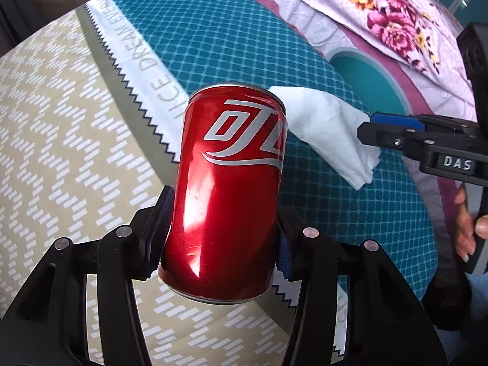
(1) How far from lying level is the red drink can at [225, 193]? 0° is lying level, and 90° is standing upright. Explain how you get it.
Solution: Ends: upper [234, 82]; lower [213, 303]
Axis, lower to upper (right, down, forward): (0.08, -0.99, 0.08)
Up: (0.20, -0.20, -0.96)
Result: 8 degrees
